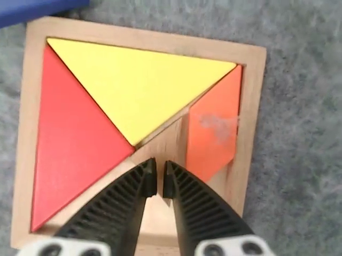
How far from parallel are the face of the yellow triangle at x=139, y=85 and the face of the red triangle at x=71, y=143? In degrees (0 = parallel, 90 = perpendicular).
2°.
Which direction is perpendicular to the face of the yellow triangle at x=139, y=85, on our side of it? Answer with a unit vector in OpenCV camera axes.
x=0.05, y=0.08, z=-1.00
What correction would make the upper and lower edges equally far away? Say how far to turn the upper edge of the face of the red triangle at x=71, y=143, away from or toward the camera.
Turn it away from the camera by 9°.
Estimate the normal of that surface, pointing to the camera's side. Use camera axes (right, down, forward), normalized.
x=0.02, y=0.08, z=-1.00
